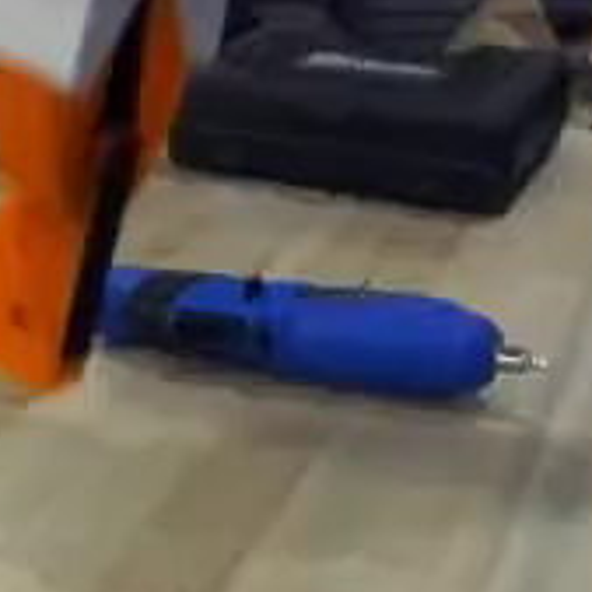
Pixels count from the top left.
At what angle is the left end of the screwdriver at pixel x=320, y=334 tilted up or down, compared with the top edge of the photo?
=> up by 9 degrees
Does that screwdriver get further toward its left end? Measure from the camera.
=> yes
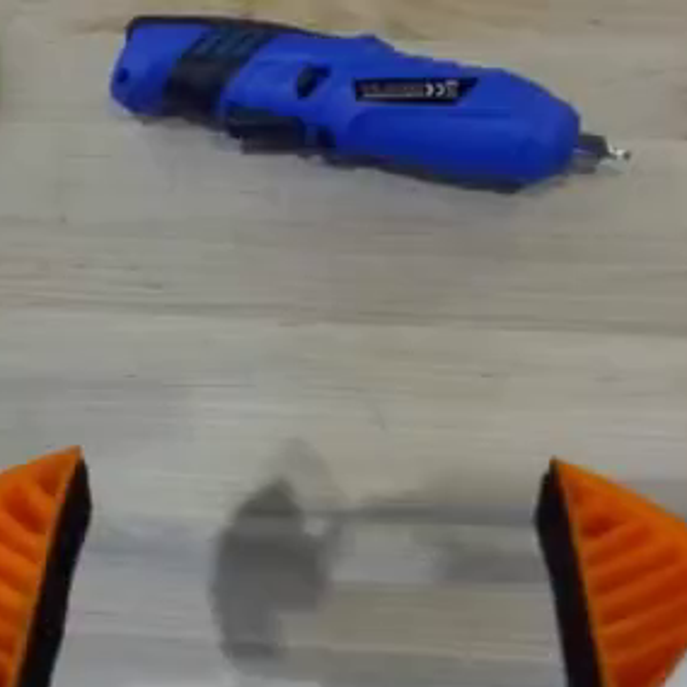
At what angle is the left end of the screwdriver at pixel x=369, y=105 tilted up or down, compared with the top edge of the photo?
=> up by 12 degrees
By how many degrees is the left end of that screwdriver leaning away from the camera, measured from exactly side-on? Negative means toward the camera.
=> 7
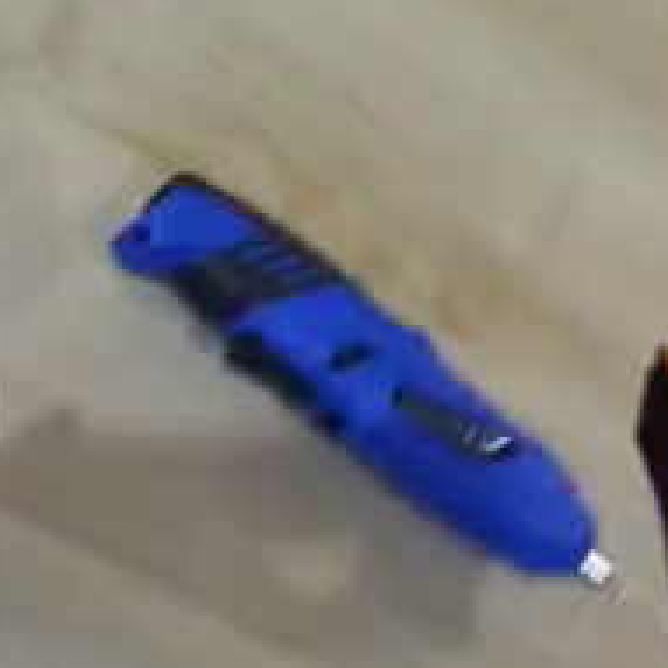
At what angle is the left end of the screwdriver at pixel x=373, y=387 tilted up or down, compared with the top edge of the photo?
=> up by 40 degrees
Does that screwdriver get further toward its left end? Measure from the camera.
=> no
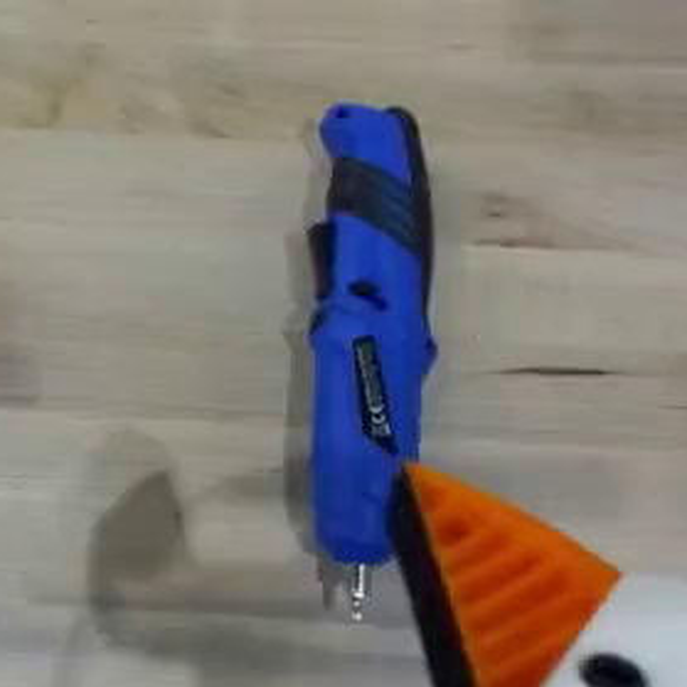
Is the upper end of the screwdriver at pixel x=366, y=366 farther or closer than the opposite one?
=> farther
